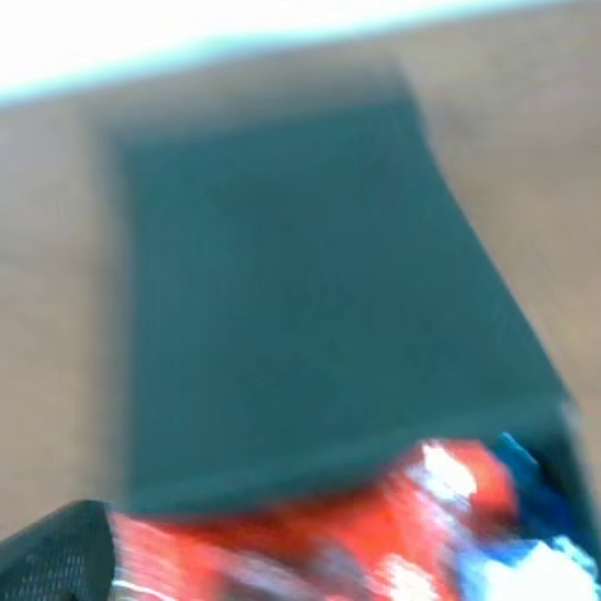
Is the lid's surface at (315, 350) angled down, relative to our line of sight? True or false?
false

